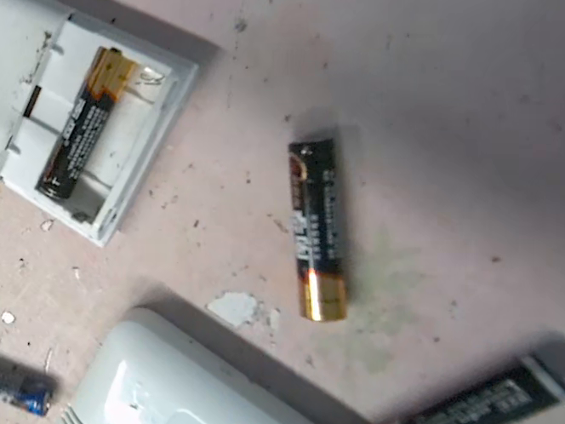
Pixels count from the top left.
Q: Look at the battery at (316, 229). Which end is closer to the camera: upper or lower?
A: the upper end
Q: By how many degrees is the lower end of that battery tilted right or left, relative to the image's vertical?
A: right by 4 degrees
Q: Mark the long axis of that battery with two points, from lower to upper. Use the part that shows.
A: (323, 321) and (309, 139)
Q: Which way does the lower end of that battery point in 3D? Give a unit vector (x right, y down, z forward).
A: x=0.07, y=0.99, z=0.14
